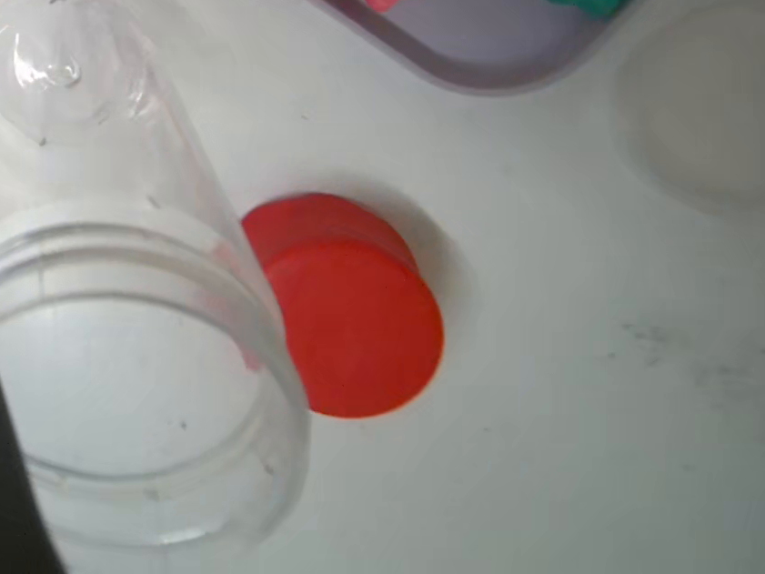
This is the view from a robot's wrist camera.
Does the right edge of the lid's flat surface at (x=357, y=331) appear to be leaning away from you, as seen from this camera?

yes

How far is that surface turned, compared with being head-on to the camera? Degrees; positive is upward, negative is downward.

-26

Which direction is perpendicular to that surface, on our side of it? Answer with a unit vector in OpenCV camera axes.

x=0.26, y=0.37, z=-0.89

